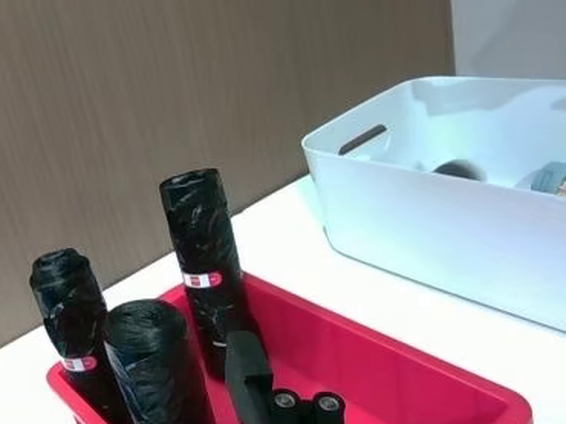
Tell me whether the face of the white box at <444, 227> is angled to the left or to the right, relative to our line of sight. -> to the left
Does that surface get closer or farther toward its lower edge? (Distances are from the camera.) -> farther
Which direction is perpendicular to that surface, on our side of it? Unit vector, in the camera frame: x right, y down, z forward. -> x=-0.70, y=0.48, z=-0.53
